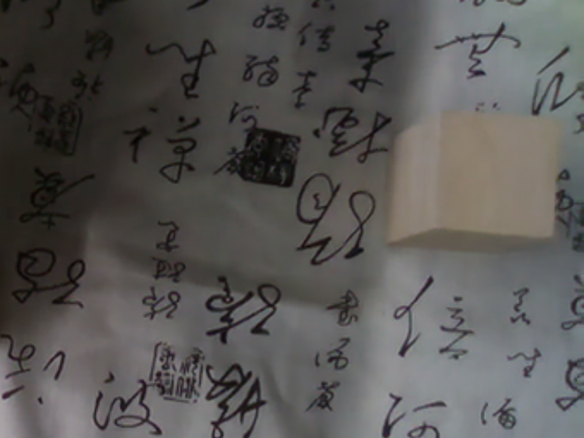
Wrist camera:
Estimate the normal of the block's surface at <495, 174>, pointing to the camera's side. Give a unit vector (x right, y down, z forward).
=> [0.29, -0.16, -0.94]
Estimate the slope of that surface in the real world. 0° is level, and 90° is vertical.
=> 3 deg
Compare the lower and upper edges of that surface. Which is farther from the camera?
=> upper
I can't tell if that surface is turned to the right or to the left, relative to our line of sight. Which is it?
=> right
